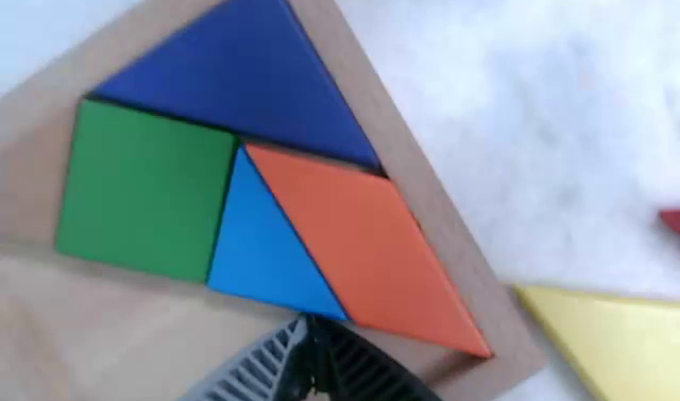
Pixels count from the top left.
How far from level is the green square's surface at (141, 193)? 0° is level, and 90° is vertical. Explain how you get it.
Normal (right, down, forward): x=0.01, y=0.02, z=-1.00
Up: x=0.02, y=-0.01, z=-1.00
Result: 2 degrees.
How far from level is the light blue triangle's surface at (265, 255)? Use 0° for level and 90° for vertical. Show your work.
Normal (right, down, forward): x=0.00, y=0.02, z=-1.00
Up: x=0.02, y=-0.01, z=-1.00
Result: 2 degrees.
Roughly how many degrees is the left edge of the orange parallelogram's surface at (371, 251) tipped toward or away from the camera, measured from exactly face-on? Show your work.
Normal (right, down, forward): x=0.02, y=0.01, z=-1.00
Result: Toward the camera by 5 degrees.
